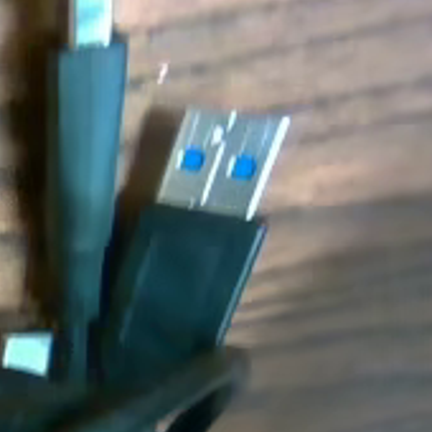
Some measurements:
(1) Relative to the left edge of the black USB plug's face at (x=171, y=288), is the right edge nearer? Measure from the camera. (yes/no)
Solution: no
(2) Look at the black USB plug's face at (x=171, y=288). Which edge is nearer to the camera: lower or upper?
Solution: upper
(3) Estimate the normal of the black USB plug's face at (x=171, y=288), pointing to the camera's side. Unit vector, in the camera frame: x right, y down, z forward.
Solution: (0.23, 0.08, -0.97)
